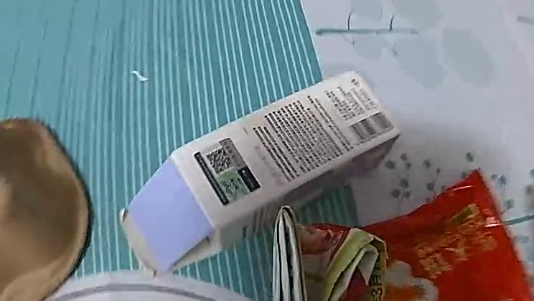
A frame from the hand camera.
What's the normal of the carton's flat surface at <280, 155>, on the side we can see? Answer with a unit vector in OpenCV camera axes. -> x=0.07, y=-0.49, z=-0.87
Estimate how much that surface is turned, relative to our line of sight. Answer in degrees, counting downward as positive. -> -29
